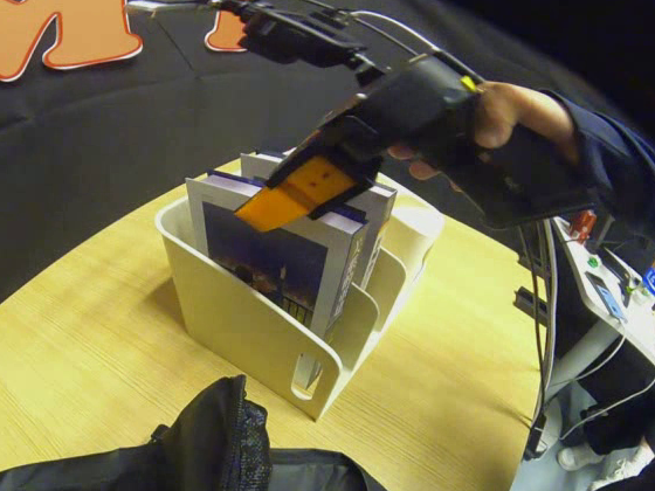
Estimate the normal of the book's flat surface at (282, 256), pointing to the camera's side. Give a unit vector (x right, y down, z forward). [-0.47, 0.41, -0.78]
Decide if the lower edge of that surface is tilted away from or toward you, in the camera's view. away from me
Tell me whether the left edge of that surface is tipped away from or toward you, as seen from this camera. away from me
